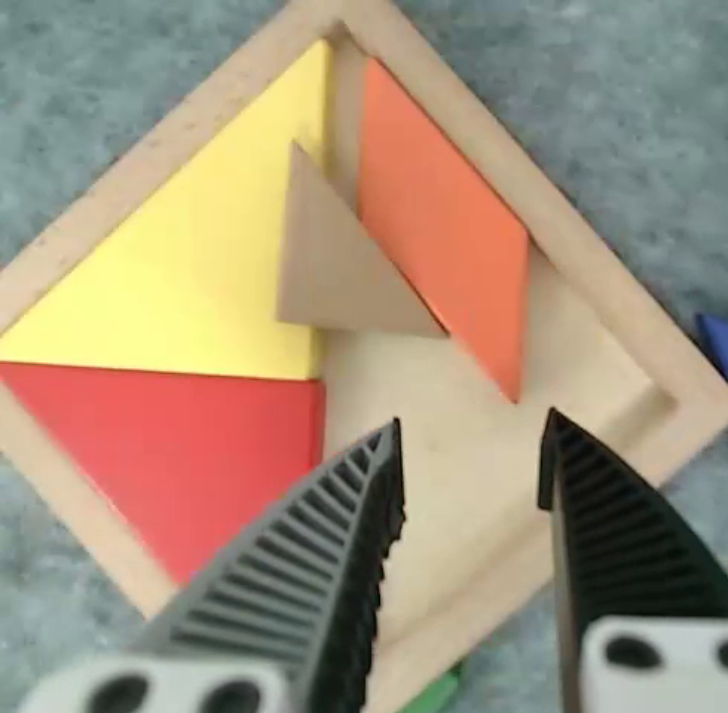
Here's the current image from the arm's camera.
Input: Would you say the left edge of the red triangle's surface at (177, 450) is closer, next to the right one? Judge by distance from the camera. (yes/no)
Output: no
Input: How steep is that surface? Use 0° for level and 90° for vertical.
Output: 2 deg
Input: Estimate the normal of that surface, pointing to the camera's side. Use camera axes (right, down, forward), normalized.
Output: x=-0.19, y=0.02, z=-0.98
